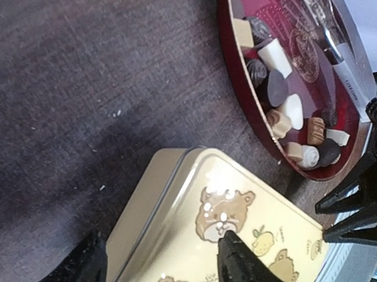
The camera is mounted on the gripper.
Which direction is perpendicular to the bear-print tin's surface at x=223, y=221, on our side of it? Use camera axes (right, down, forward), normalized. [0.53, 0.00, -0.85]
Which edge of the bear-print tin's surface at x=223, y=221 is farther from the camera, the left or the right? The right edge
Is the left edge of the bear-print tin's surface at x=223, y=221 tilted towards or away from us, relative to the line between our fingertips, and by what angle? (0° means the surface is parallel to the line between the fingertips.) 26 degrees towards us
